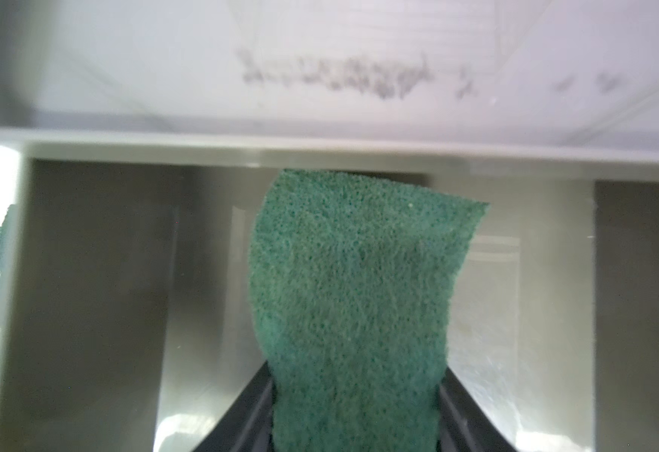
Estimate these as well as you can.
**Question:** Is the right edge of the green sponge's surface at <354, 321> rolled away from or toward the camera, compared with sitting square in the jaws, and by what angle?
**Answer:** 2° toward

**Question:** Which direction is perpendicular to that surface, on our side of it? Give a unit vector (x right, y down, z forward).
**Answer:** x=-0.14, y=-0.02, z=-0.99

